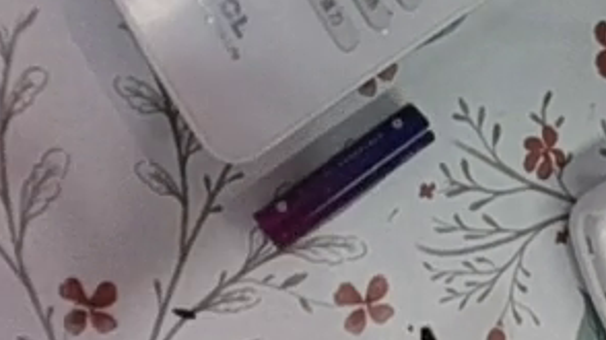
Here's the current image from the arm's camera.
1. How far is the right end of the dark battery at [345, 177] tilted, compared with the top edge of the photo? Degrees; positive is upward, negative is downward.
37
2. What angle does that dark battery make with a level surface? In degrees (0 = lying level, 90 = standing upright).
3°.
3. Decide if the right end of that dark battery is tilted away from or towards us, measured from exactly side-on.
Away from us.
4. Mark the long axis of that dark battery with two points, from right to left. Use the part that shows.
[424, 116] and [266, 238]
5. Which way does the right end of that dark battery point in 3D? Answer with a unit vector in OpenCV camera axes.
(0.80, -0.59, 0.13)
